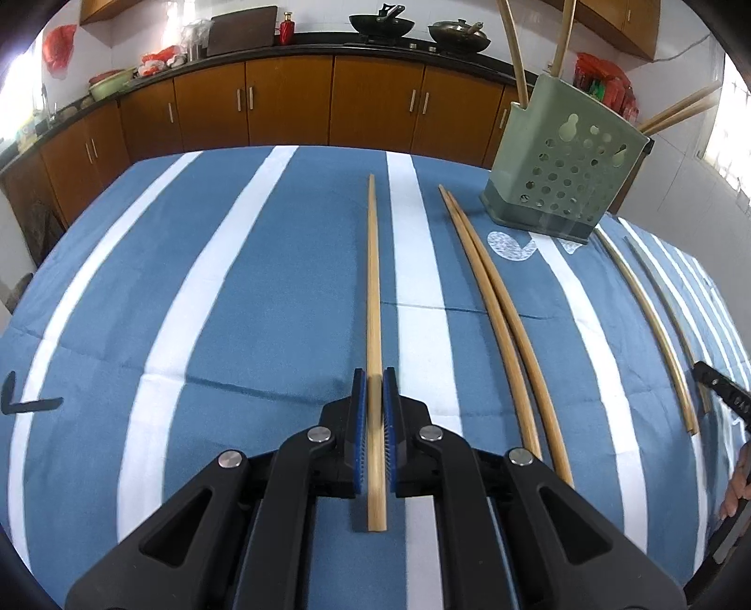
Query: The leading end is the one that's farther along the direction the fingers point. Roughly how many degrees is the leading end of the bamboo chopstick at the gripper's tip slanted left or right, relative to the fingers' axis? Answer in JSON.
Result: {"direction": "left", "degrees": 1}
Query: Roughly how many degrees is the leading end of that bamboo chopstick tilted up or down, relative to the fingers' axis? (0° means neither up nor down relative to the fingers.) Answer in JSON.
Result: {"direction": "up", "degrees": 35}
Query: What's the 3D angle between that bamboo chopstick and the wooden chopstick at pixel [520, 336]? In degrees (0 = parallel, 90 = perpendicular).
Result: 6 degrees
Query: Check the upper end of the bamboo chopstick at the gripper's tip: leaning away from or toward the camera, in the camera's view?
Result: away
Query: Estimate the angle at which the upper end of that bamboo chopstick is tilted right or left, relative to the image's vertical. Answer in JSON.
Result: {"direction": "left", "degrees": 1}
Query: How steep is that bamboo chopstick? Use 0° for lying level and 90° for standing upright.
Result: 1 degree
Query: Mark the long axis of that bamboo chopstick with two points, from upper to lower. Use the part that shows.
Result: [371, 174] and [377, 531]
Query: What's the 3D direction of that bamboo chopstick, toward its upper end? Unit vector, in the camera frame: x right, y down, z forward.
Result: (-0.02, -0.77, 0.64)
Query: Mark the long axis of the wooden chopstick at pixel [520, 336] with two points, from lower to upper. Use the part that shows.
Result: [566, 489] and [447, 190]
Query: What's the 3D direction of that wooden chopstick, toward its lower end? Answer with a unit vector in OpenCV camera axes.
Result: (0.11, 0.79, -0.61)
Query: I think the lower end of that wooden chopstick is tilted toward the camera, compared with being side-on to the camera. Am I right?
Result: yes
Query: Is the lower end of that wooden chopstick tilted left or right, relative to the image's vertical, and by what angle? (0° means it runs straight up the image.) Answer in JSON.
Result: {"direction": "right", "degrees": 22}
